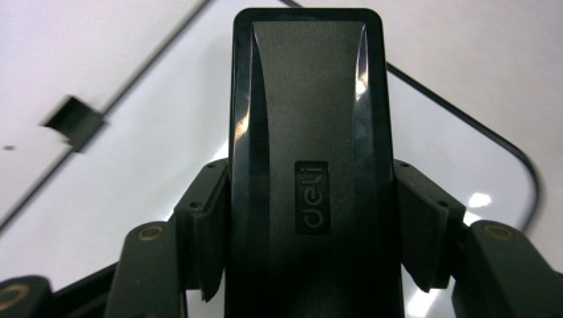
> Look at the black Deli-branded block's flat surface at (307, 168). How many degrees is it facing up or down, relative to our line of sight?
Up by 7°
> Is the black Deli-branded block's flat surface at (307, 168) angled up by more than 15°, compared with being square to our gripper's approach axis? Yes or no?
Yes
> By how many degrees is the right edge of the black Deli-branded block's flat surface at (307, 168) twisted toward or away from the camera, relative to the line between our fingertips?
Toward by 1°
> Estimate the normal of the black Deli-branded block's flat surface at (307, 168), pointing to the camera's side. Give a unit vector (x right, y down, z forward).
[-0.02, -0.16, -0.99]
